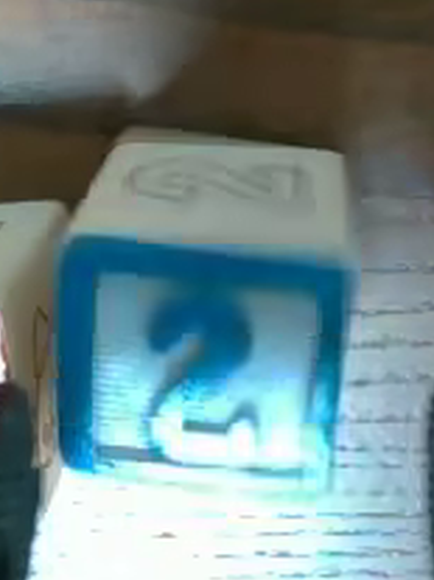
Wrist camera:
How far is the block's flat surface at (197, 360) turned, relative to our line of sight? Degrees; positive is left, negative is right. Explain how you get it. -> Normal (right, down, forward): [-0.11, 0.35, -0.93]
Result: 8
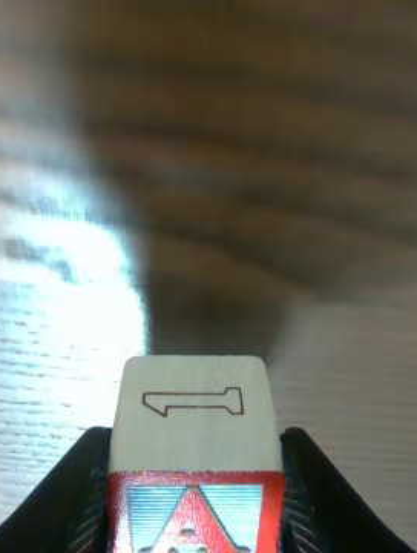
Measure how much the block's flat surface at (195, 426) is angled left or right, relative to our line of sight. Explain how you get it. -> Normal (right, down, forward): [0.01, -0.87, -0.49]
Result: 0 degrees
